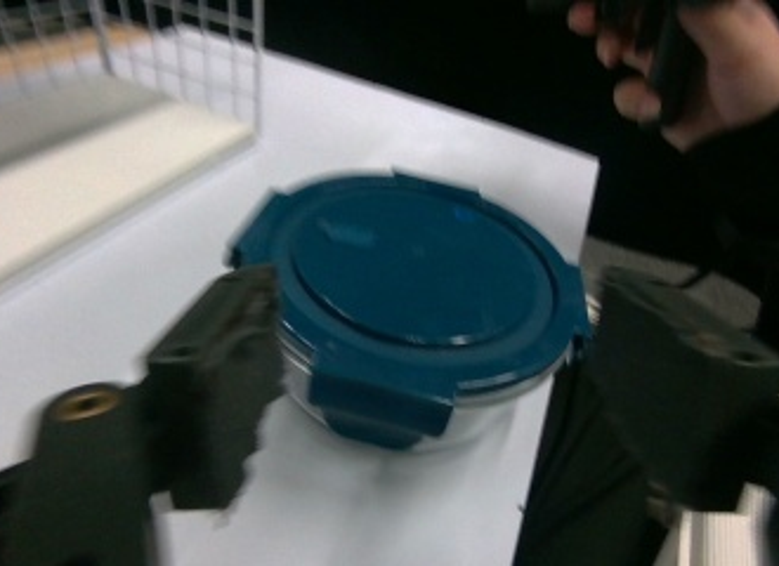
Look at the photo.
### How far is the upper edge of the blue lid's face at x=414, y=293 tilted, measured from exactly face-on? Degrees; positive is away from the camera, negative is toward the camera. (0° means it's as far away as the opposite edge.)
48

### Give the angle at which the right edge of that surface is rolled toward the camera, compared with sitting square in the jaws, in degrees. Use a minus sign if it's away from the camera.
-10

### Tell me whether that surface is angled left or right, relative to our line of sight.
Right.

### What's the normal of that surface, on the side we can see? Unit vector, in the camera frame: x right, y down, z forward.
x=0.17, y=-0.74, z=-0.65

